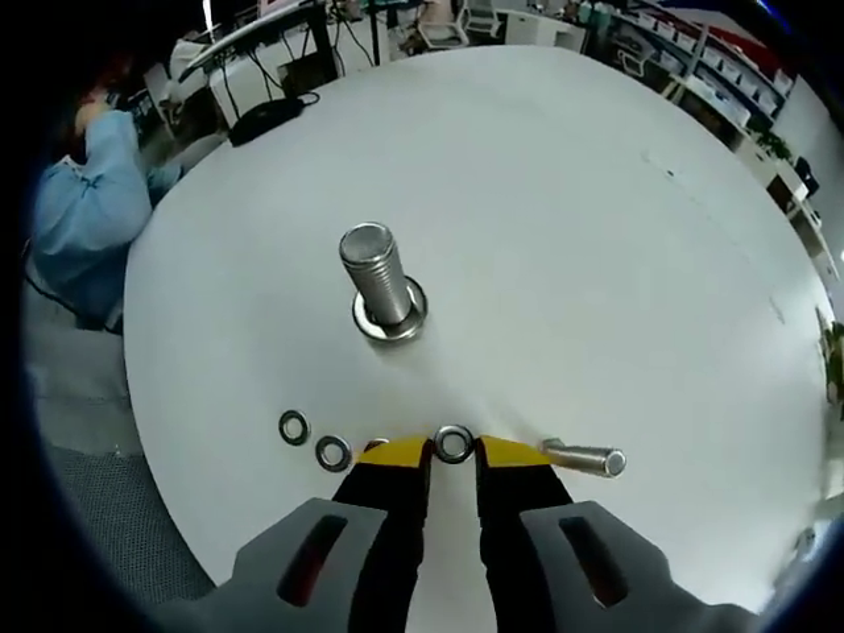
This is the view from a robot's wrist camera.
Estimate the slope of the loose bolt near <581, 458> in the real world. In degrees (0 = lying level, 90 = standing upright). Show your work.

Ends: left <538, 447>; right <625, 467>
Axis, right to left (right, down, forward): x=0.03, y=0.34, z=0.94
Up: x=-0.07, y=-0.39, z=-0.92
Result: 86 deg

